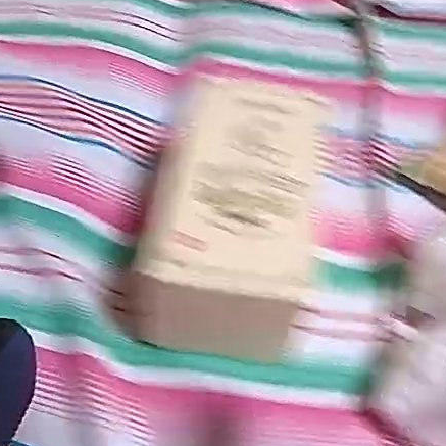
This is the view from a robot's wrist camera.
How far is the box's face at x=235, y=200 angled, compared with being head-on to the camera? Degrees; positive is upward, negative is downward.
39
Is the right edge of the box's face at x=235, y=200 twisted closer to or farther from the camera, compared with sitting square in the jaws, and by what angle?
4 degrees farther from the camera
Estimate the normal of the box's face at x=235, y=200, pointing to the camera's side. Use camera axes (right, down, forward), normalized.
x=0.06, y=-0.60, z=-0.80
